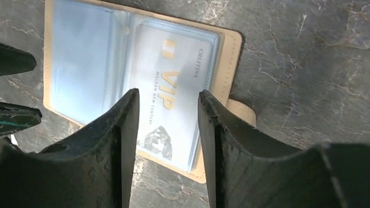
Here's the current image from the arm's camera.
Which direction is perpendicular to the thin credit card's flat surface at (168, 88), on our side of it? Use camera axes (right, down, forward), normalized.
[-0.39, 0.27, -0.88]

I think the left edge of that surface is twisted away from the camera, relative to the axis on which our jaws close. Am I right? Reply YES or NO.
YES

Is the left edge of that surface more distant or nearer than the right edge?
more distant

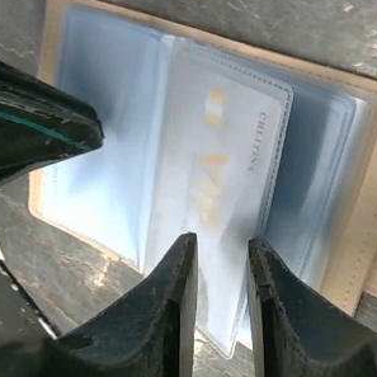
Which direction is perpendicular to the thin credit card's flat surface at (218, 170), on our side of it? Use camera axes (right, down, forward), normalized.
[-0.73, 0.16, -0.66]

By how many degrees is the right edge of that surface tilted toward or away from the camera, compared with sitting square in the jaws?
toward by 43°

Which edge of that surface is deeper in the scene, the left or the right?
left

